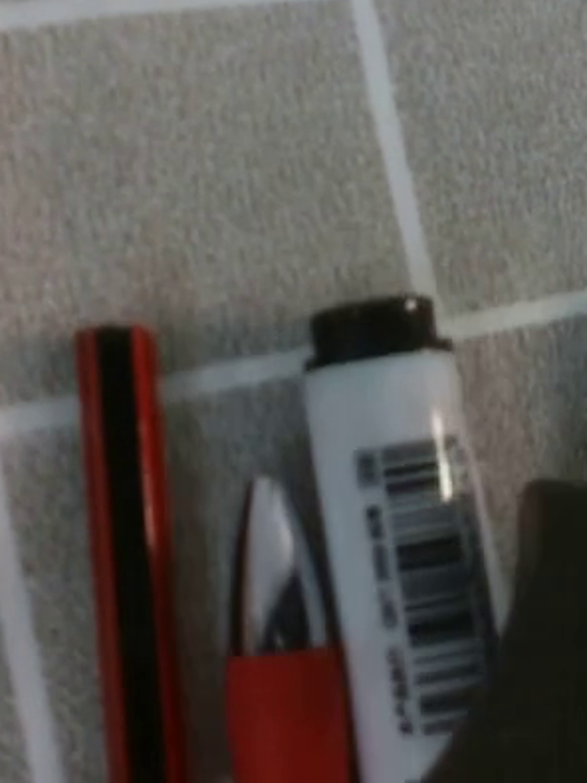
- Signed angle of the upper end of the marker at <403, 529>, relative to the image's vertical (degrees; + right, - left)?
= -6
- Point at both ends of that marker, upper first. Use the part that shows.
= <378, 298> and <430, 780>
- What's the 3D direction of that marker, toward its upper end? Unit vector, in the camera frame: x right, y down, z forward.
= (-0.10, -0.99, 0.08)
